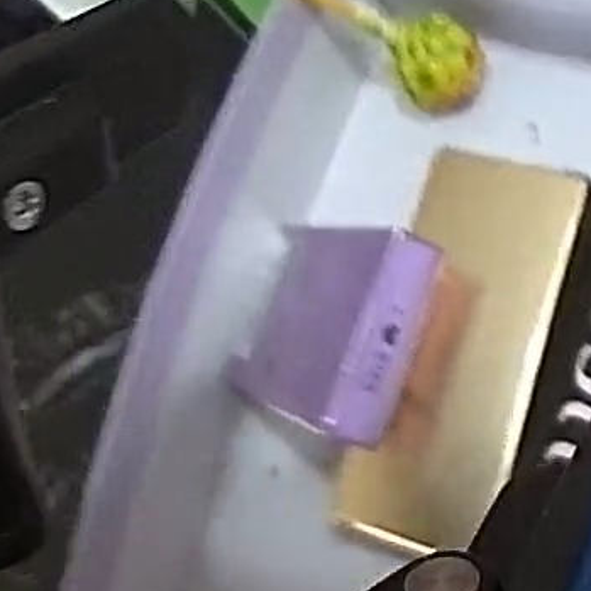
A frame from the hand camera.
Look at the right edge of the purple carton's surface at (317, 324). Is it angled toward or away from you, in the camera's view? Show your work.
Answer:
Normal (right, down, forward): [-0.87, -0.37, -0.32]
Result: toward
